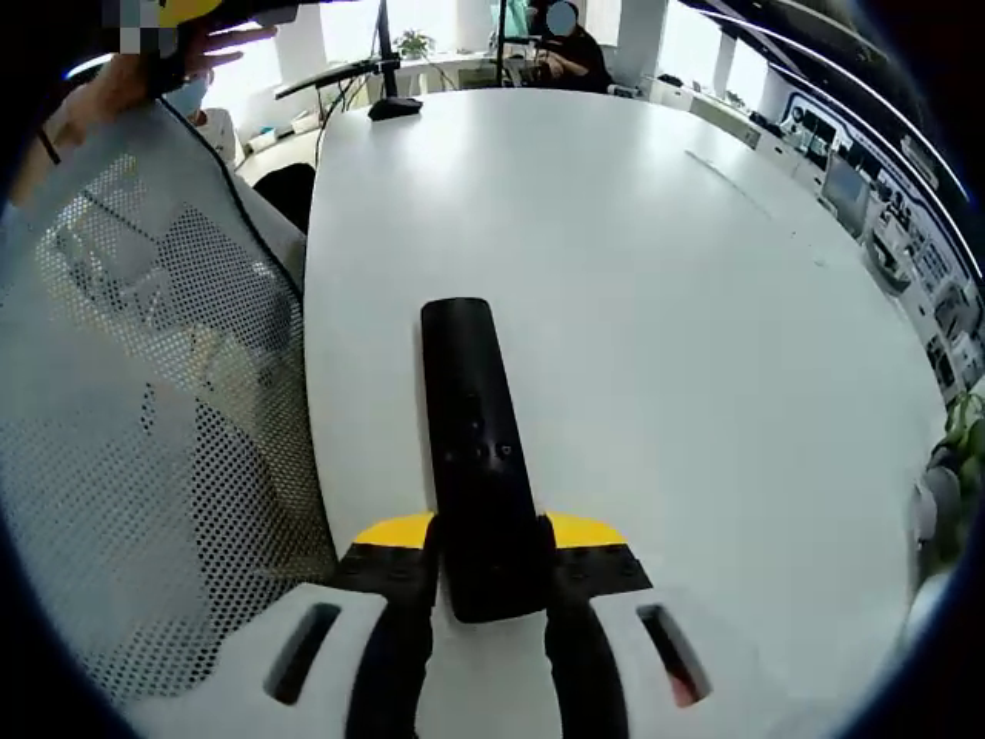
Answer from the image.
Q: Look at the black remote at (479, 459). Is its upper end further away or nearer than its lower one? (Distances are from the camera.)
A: Further away.
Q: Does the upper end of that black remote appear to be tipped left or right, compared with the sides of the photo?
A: Left.
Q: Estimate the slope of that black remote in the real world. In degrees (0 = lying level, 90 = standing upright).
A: 4 degrees.
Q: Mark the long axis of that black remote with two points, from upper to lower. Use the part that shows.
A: (454, 298) and (508, 618)
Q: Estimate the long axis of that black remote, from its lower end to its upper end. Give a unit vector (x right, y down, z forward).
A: (-0.17, -0.88, 0.44)
